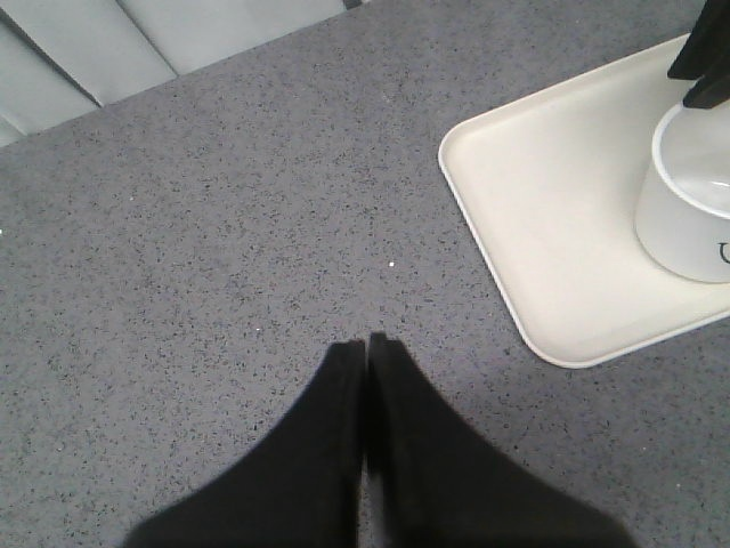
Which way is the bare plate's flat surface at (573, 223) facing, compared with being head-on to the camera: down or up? up
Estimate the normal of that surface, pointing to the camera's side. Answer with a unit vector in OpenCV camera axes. [-0.24, -0.42, -0.87]
